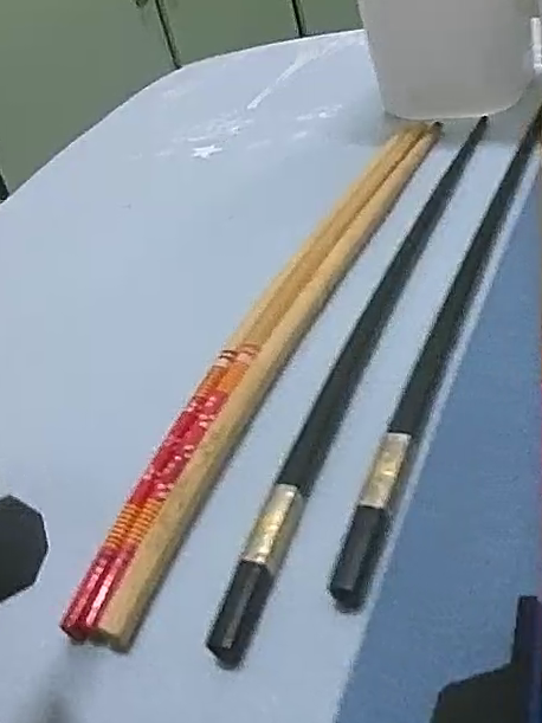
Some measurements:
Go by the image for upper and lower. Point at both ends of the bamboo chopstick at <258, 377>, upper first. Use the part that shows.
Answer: <439, 127> and <109, 645>
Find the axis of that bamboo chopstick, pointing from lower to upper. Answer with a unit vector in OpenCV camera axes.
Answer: x=0.44, y=-0.66, z=0.61
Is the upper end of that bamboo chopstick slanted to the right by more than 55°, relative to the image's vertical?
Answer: No.
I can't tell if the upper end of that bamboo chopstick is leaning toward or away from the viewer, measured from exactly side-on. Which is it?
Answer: Away from the viewer.
